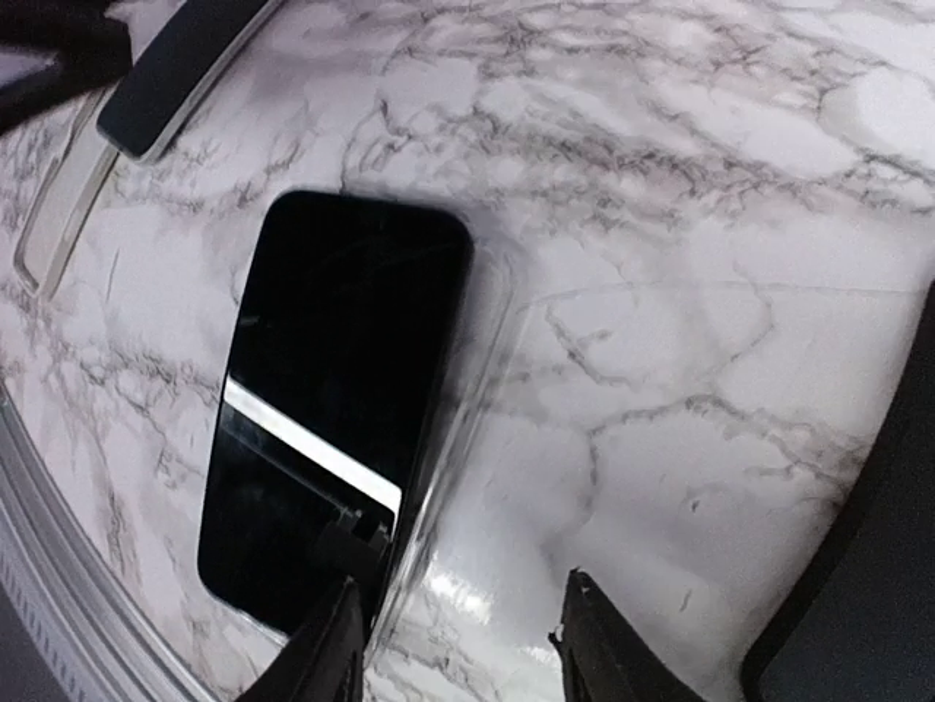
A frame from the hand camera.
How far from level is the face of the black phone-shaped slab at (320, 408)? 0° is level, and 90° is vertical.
2 deg
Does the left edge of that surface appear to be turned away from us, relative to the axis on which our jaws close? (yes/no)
yes
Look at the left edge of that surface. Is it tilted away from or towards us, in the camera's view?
away from us
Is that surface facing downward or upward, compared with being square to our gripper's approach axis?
upward
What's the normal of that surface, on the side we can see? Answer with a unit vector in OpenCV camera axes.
(-0.25, -0.13, -0.96)
